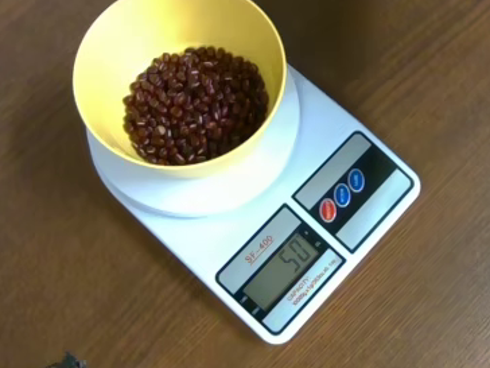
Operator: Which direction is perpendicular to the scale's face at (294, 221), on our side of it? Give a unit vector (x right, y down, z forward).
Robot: (-0.02, -0.28, -0.96)
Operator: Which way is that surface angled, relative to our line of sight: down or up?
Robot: up
